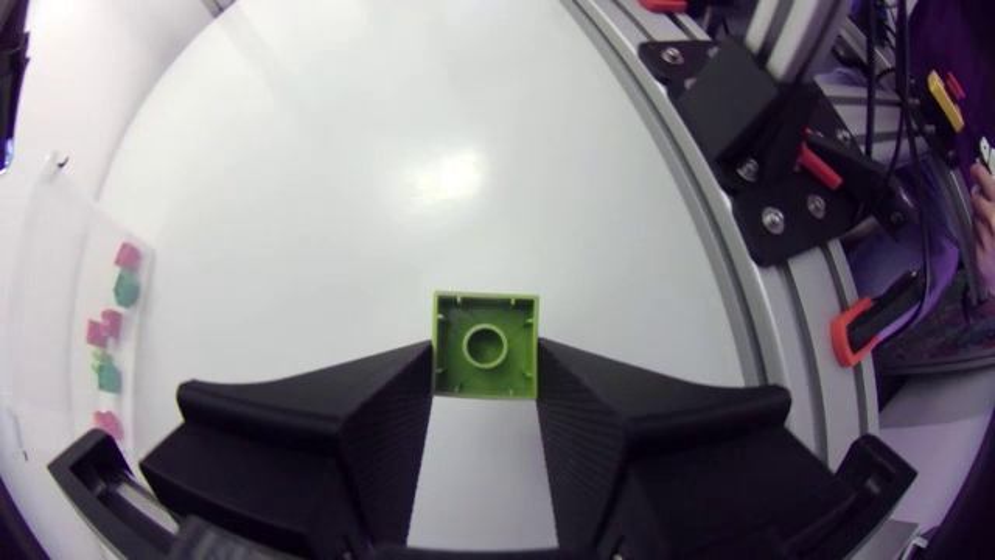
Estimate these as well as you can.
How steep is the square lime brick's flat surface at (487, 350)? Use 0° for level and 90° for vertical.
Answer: 10 degrees
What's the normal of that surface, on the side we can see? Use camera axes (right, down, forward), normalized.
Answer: x=0.01, y=-0.19, z=-0.98
